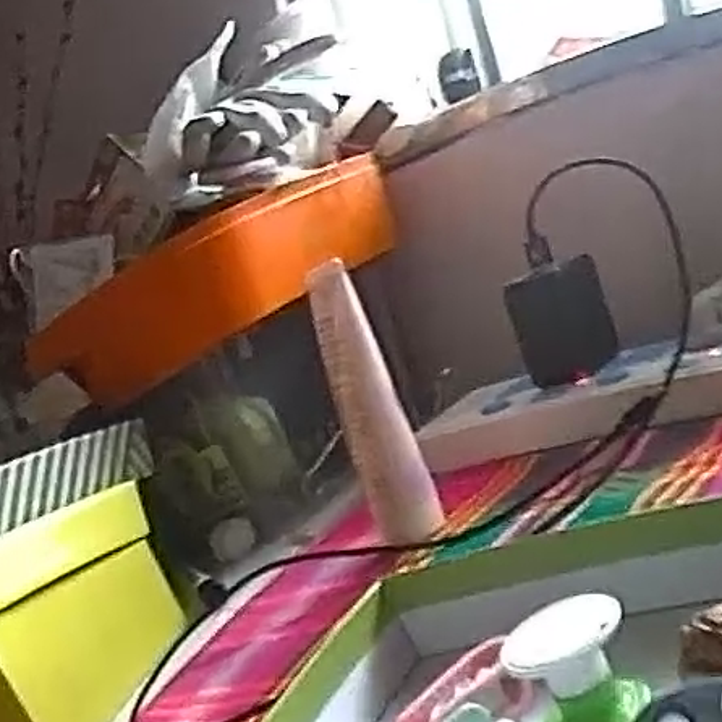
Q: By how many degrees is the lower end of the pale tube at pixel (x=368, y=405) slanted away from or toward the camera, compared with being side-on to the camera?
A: away by 7°
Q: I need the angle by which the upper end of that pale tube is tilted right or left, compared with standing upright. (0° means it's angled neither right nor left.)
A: right by 3°
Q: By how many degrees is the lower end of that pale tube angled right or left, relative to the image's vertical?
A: right by 18°
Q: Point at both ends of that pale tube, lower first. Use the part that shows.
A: (x=419, y=547) and (x=324, y=262)
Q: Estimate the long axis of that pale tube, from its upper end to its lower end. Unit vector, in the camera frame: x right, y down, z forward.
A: x=0.36, y=0.93, z=0.07
